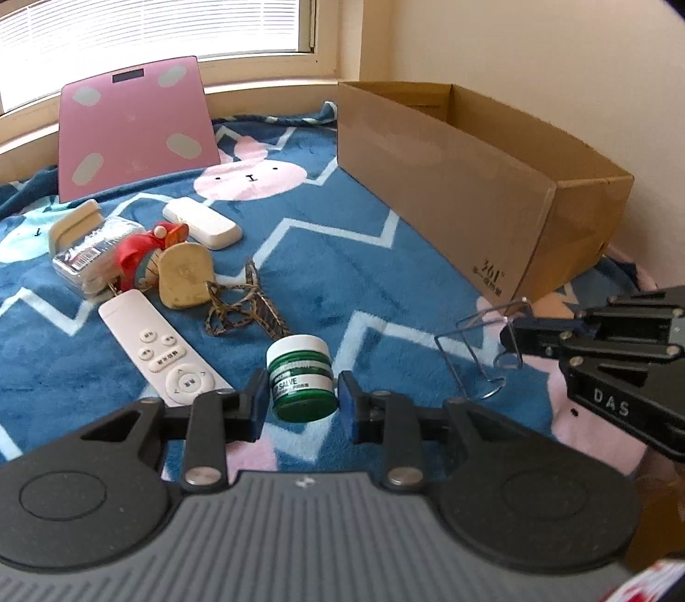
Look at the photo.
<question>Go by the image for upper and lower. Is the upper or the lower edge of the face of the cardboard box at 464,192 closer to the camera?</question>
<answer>upper</answer>
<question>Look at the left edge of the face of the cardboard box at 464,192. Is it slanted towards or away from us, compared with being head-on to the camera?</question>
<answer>away</answer>
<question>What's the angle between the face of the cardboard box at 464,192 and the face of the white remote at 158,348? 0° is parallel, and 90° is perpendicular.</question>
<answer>81 deg</answer>
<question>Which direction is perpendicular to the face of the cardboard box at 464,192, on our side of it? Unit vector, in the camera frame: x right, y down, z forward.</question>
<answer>[-0.89, 0.30, -0.34]</answer>
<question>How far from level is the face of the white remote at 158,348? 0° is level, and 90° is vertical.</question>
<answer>6 deg</answer>
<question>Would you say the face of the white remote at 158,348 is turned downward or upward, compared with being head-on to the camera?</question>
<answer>up</answer>
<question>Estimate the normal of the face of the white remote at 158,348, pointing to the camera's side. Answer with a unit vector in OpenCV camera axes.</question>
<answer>[0.20, -0.71, -0.68]</answer>
